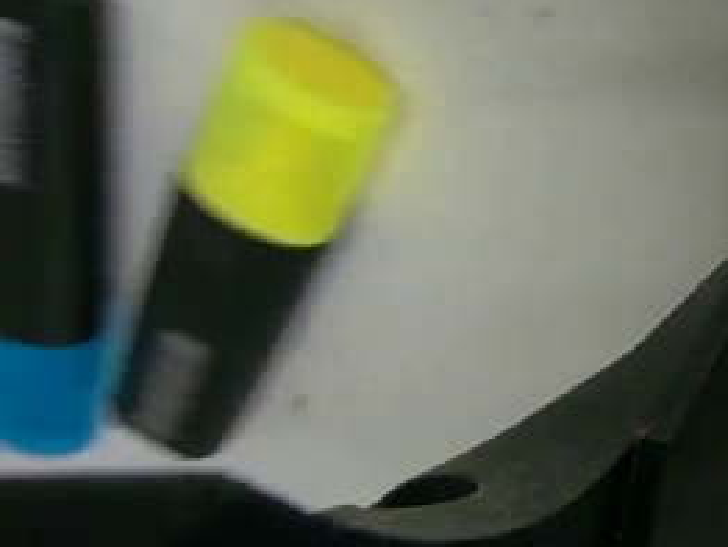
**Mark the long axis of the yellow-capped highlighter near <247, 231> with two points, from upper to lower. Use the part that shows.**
<330, 33> and <157, 448>

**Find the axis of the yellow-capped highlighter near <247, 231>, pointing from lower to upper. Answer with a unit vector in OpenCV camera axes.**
x=0.28, y=-0.62, z=-0.73

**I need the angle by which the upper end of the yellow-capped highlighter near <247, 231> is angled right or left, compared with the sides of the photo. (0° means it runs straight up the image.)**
23° right

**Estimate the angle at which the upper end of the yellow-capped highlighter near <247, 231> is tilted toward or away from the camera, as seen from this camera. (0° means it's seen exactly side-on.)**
49° toward

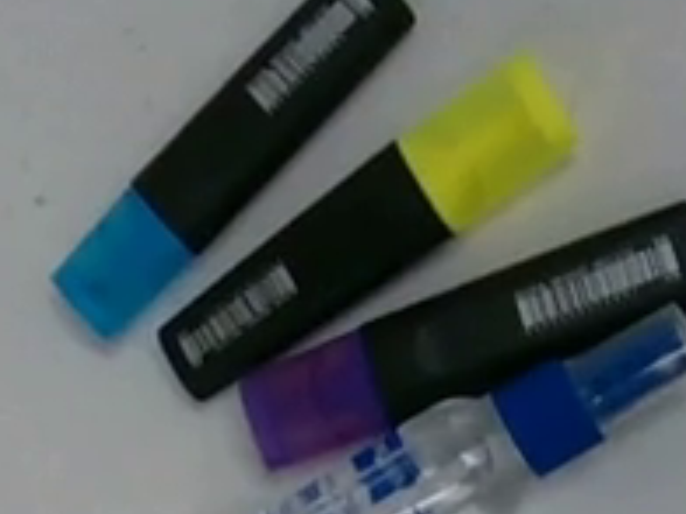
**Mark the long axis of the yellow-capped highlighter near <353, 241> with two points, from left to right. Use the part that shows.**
<171, 366> and <559, 100>

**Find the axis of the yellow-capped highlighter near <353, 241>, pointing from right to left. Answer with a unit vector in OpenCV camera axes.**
x=-0.83, y=0.54, z=0.17

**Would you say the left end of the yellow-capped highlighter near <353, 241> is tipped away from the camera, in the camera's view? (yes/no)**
Yes

